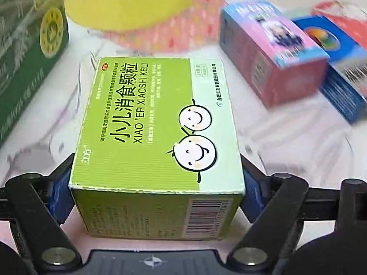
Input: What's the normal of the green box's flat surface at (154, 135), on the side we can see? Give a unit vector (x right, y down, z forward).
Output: [0.06, -0.59, -0.80]
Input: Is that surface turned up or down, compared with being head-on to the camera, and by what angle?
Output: 37 degrees up
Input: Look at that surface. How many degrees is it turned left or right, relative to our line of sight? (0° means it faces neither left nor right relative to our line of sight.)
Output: 0 degrees
